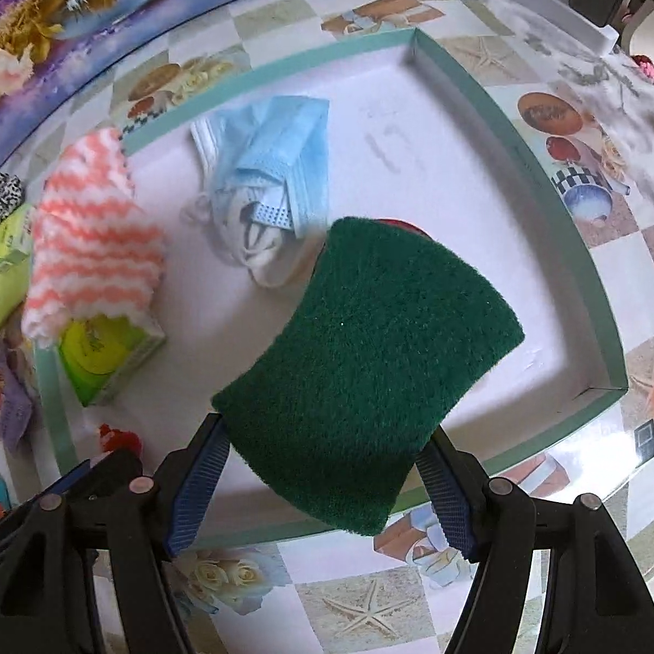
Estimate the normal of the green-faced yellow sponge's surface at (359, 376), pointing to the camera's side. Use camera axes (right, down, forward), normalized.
[-0.27, -0.15, -0.95]
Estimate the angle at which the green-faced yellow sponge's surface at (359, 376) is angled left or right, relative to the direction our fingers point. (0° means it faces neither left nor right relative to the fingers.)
19 degrees left
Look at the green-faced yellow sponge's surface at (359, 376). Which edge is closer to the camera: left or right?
right
